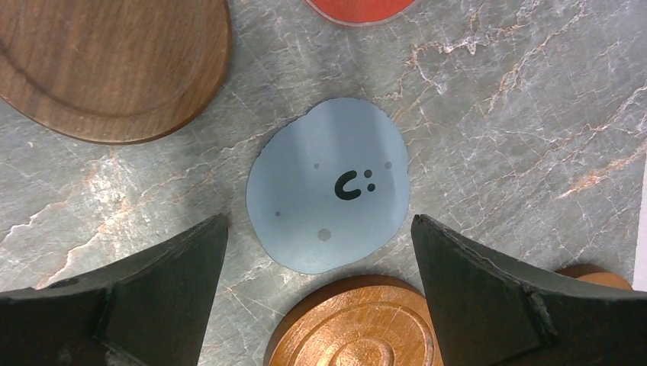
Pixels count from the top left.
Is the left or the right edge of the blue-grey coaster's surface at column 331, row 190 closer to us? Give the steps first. Normal (right, down, forward): [0.26, 0.25, -0.93]
Result: the left edge
